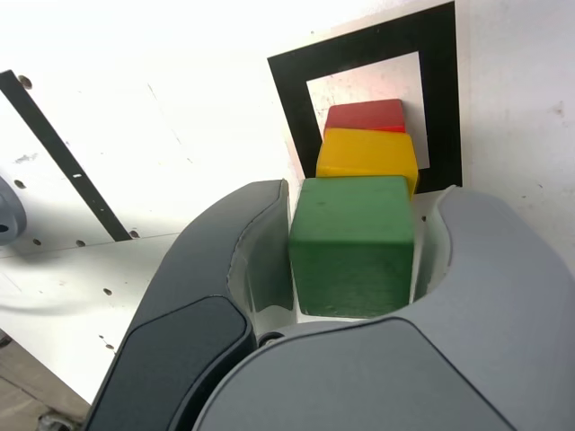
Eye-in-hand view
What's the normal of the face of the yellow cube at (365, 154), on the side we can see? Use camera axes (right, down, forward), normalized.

(-0.08, -0.79, -0.61)

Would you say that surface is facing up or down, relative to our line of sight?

Up.

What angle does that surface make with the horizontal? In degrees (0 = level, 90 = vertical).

89°.

